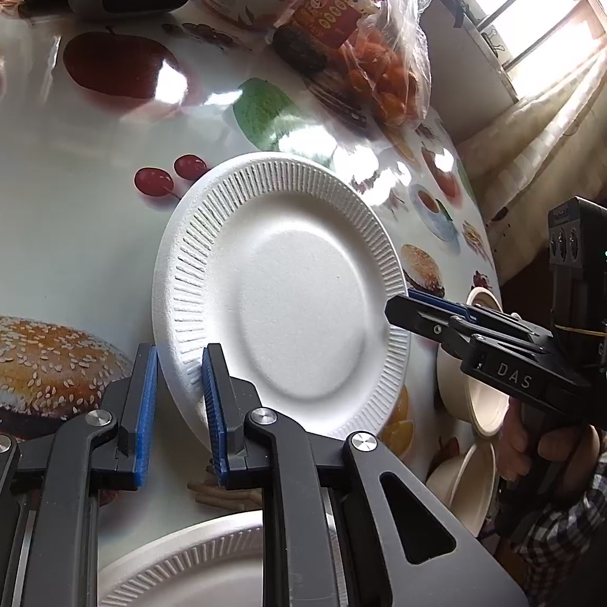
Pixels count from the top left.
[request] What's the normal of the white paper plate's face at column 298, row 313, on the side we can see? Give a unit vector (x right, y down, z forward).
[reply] (0.65, -0.17, -0.74)
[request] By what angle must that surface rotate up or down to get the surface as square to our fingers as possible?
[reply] turn it down by 31 deg
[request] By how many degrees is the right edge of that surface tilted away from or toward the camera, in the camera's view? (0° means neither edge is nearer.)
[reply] away from the camera by 40 deg
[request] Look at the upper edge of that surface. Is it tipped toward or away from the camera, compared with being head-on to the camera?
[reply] away from the camera
